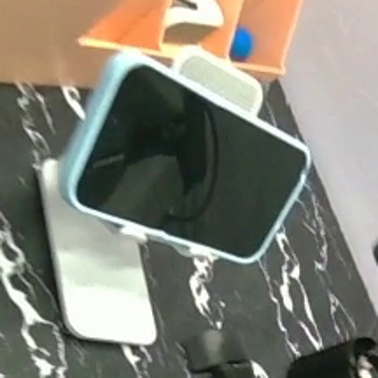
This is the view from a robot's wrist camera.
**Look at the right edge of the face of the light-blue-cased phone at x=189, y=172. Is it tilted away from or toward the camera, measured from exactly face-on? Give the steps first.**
Normal (right, down, forward): (0.59, 0.39, -0.70)
Result: away from the camera

